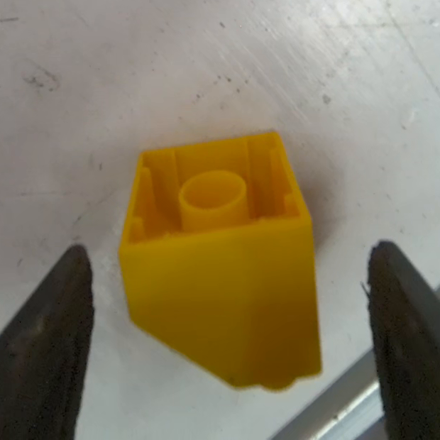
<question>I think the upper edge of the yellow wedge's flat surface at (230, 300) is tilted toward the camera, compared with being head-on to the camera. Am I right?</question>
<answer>yes</answer>
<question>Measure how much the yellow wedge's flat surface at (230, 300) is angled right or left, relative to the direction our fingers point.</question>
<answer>right by 4 degrees</answer>
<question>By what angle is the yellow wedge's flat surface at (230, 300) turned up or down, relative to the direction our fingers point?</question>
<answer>up by 18 degrees</answer>
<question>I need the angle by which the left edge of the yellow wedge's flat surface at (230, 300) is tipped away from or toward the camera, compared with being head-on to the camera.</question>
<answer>toward by 6 degrees</answer>
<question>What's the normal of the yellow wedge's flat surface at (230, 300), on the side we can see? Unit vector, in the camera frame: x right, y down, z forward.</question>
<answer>[0.06, 0.52, -0.85]</answer>
